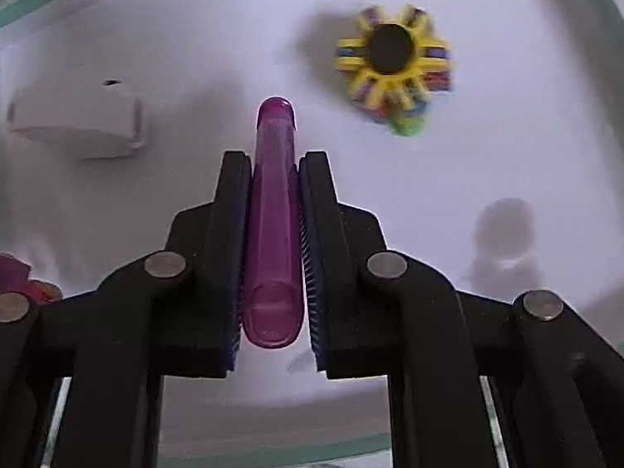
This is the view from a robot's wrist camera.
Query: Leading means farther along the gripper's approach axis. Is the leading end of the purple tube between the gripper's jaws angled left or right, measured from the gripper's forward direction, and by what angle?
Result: Right by 1°.
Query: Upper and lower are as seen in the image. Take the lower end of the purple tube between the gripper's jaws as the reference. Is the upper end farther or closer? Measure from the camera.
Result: Farther.
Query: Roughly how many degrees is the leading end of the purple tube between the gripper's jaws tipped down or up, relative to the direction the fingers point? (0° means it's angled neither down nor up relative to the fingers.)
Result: Up by 5°.
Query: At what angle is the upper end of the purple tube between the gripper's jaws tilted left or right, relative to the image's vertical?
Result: Right by 1°.
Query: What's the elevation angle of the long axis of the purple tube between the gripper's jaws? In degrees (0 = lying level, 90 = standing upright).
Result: 47°.
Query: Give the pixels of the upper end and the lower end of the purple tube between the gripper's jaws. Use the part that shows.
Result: (276, 97) and (271, 349)
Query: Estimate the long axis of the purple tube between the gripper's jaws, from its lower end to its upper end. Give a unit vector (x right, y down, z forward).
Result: (-0.05, -0.68, 0.73)
